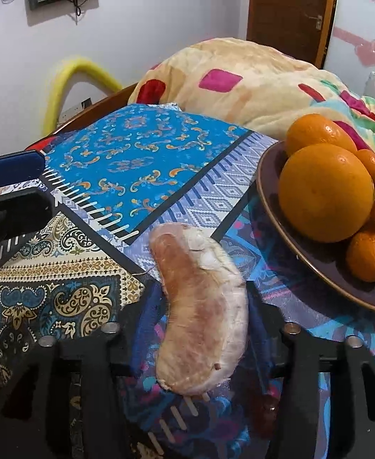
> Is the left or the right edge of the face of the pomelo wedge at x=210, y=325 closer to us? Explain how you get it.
Normal (right, down, forward): x=-0.33, y=-0.52, z=-0.79
Result: Right
